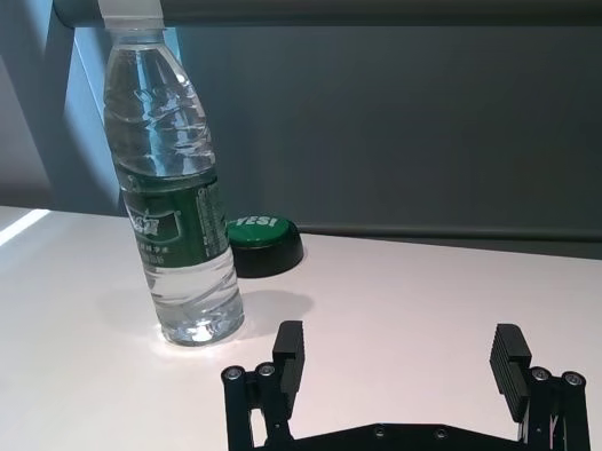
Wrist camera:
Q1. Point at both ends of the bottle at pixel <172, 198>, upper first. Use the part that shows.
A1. <127, 30> and <210, 342>

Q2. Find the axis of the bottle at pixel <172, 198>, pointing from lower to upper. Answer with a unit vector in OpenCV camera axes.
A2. [-0.11, -0.93, -0.35]

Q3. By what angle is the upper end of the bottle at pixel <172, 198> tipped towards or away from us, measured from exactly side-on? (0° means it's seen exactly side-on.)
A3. 17 degrees towards.

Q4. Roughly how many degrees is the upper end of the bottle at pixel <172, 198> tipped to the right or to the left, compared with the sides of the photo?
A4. 15 degrees left.

